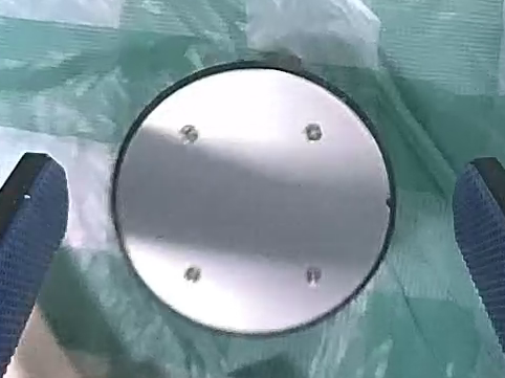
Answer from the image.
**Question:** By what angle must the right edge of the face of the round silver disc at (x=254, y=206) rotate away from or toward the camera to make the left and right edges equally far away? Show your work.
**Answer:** Normal (right, down, forward): (-0.04, 0.17, -0.98)
Result: turn it 2 deg away from the camera

